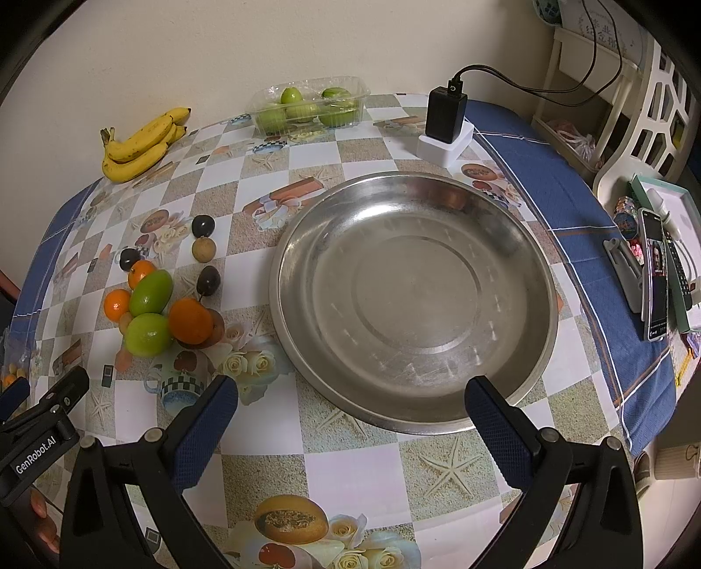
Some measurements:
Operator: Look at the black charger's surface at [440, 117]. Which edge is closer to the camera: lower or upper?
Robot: the upper edge
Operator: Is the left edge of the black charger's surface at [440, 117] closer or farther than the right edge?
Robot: farther
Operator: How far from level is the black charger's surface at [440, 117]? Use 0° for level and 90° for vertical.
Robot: 89°
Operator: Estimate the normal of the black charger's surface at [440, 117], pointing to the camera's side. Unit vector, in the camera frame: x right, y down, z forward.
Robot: (-0.54, 0.75, -0.38)
